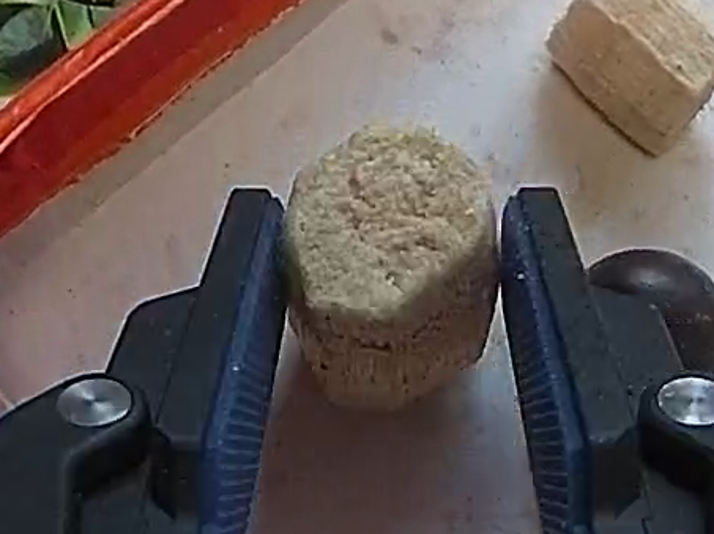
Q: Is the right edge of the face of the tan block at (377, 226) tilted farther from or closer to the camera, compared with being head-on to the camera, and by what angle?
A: Closer to the camera by 1°
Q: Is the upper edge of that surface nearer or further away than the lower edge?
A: Further away
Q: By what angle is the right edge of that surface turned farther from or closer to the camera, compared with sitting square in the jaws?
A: Closer to the camera by 1°
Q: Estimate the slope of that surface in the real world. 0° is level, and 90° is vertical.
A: 14°
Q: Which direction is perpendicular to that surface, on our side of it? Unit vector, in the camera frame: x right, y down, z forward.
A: (-0.04, -0.40, -0.92)
